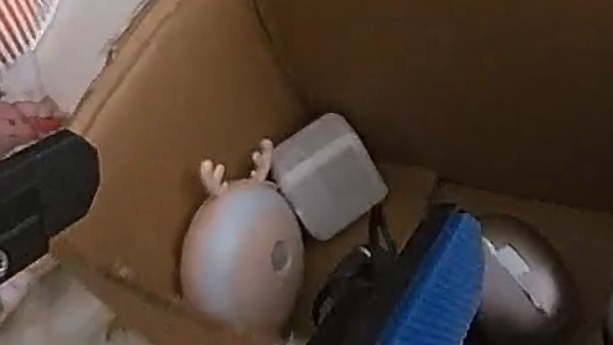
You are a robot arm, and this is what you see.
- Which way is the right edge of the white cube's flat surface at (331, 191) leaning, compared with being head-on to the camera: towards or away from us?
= Away.
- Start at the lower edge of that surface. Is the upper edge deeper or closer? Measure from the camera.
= Closer.
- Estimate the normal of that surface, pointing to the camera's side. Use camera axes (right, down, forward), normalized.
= [0.35, 0.46, -0.82]
